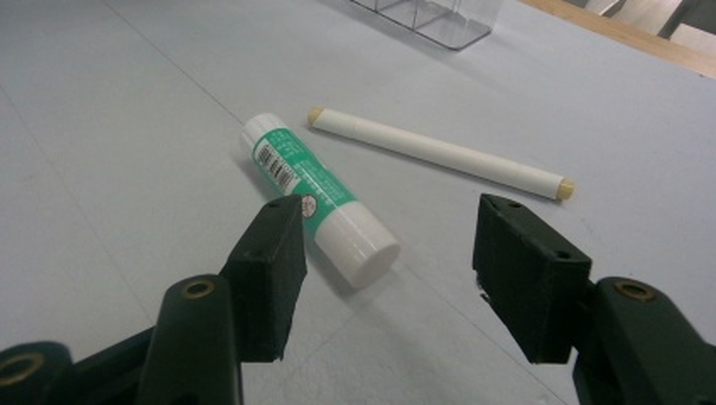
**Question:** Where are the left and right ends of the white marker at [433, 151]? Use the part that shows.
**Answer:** [309, 113] and [572, 193]

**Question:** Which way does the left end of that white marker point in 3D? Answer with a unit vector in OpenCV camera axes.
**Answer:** x=-0.93, y=-0.32, z=0.17

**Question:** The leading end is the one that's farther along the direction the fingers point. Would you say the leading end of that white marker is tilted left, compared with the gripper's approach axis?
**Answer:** Yes.

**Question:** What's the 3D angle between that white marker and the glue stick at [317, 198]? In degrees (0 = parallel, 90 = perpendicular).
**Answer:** 32 deg.

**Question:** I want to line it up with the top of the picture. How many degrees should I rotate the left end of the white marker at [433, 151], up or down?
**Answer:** Turn it 17 deg down.

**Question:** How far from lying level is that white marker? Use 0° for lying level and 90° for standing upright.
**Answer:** 0 deg.

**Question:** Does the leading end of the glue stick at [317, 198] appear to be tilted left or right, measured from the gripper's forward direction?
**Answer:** Left.

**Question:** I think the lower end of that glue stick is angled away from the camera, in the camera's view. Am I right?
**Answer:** No.

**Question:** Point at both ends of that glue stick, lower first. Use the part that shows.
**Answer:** [383, 274] and [249, 120]

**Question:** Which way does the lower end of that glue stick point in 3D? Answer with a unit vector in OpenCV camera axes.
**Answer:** x=0.61, y=0.65, z=-0.46

